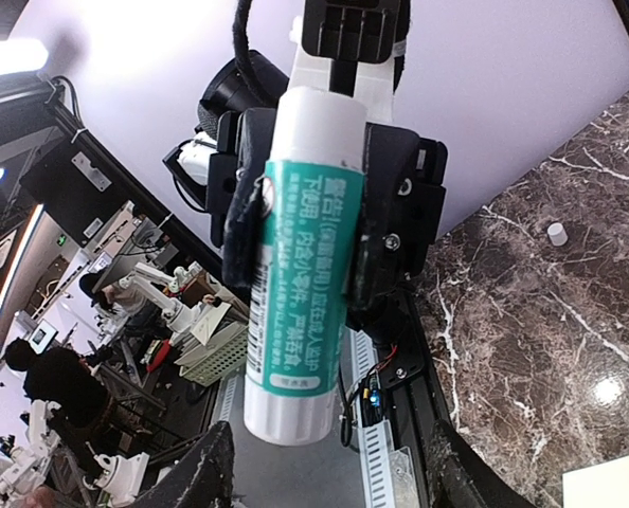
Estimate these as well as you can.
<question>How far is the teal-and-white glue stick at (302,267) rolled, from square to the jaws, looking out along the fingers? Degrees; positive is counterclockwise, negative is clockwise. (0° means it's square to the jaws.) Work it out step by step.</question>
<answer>Ends: upper (324,89); lower (284,445)
Axis, lower to upper (right, down, forward): [0.12, -0.98, -0.13]
Fingers: [0.04, -0.43, 0.90]
Result: -8</answer>
